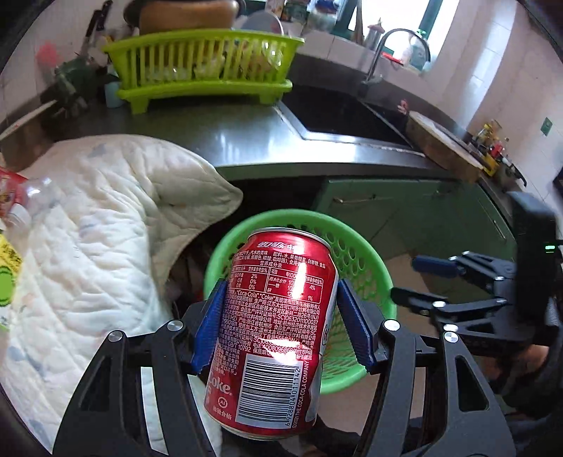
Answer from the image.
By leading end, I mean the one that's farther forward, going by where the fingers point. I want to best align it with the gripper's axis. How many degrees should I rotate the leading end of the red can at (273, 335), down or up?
Turn it 45 deg down

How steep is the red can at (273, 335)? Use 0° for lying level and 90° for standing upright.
10 deg

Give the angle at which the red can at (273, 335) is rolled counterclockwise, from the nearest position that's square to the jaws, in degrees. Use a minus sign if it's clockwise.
-17

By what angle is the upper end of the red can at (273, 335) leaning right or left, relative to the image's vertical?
13 deg right

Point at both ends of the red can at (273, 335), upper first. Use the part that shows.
(296, 229) and (248, 437)

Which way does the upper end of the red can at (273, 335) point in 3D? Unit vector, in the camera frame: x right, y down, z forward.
(0.21, -0.85, 0.48)

